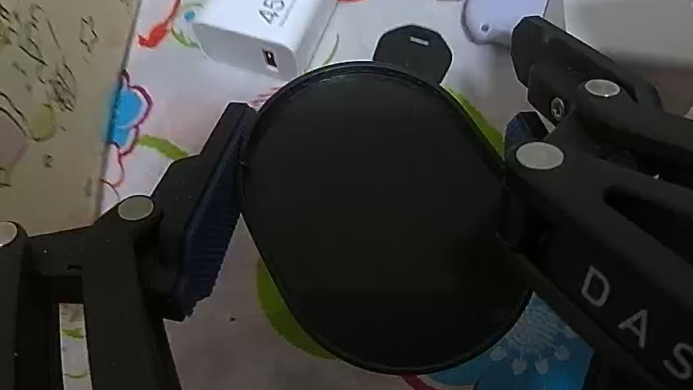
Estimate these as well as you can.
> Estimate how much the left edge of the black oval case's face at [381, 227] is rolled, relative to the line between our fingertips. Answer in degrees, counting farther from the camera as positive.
1
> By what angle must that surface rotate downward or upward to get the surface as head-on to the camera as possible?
turn it 9° downward
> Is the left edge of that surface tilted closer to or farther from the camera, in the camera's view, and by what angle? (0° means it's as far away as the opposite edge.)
0°
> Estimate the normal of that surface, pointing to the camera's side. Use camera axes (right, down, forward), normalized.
(-0.07, -0.23, -0.97)
